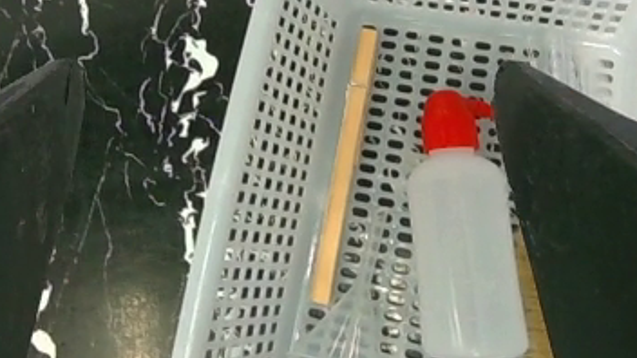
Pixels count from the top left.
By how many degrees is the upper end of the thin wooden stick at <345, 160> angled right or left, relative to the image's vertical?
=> 11 deg right.
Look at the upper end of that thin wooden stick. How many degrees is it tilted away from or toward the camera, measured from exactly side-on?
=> 3 deg away.
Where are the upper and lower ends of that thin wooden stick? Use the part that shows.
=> <371, 27> and <318, 304>
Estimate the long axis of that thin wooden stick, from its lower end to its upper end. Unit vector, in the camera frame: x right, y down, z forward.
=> [0.21, -0.98, 0.01]
